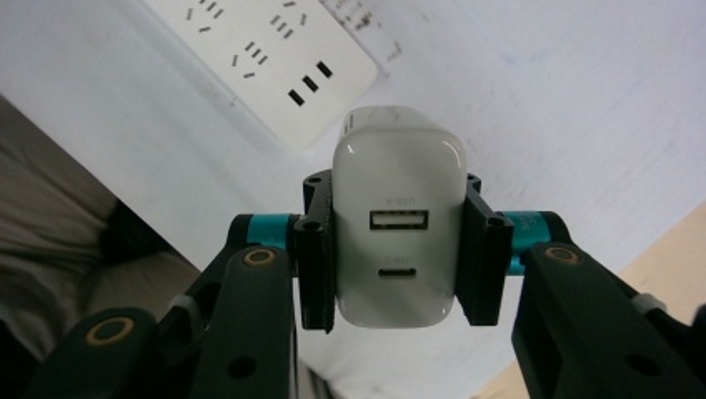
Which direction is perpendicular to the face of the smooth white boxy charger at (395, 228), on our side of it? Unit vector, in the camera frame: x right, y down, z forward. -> [0.00, 0.28, -0.96]
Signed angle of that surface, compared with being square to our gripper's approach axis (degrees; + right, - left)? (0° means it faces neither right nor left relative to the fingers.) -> 0
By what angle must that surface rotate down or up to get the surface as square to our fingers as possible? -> Turn it 2 deg down
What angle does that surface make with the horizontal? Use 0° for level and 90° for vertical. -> 6 deg
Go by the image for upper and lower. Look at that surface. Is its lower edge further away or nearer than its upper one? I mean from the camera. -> Further away
